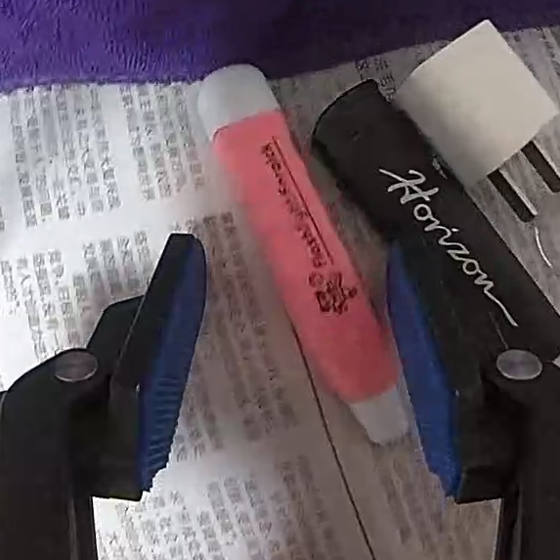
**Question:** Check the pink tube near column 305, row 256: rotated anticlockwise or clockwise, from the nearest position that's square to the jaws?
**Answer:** Anticlockwise

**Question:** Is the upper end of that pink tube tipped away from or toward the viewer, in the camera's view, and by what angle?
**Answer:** Away from the viewer by 1 deg

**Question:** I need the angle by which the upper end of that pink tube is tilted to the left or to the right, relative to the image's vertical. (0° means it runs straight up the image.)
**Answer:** To the left by 26 deg

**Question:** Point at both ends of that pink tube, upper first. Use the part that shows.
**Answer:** column 219, row 69 and column 396, row 439

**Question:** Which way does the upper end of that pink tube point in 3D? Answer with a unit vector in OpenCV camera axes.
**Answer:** [-0.42, -0.91, 0.00]

